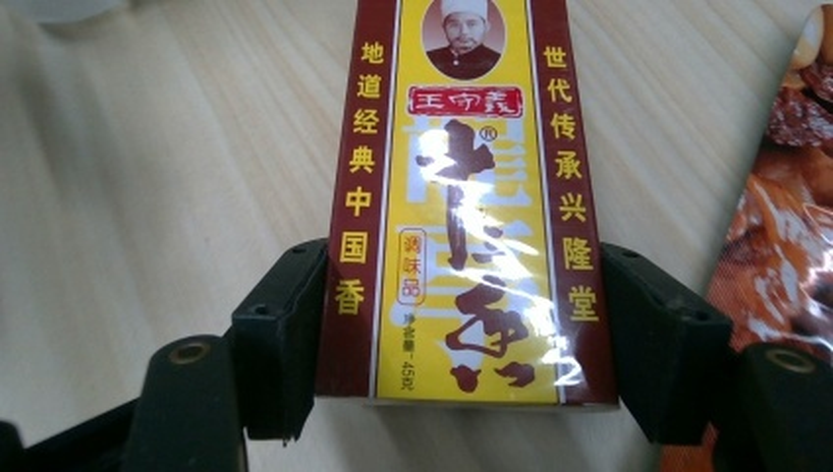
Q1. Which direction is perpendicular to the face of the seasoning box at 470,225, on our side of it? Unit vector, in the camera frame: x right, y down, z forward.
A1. [-0.06, -0.34, -0.94]

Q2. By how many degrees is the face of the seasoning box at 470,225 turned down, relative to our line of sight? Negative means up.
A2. -21

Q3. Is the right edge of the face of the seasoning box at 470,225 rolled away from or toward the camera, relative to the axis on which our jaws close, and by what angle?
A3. toward the camera by 4 degrees

